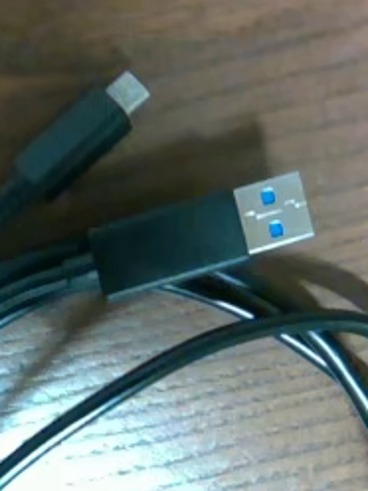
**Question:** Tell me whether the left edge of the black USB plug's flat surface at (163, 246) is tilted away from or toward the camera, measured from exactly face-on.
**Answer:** toward

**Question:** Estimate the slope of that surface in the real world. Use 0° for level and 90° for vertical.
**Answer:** 9°

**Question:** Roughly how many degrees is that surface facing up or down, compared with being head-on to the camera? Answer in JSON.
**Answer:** {"direction": "up", "degrees": 1}

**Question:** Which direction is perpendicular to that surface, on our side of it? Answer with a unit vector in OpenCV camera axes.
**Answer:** x=0.21, y=-0.01, z=-0.98

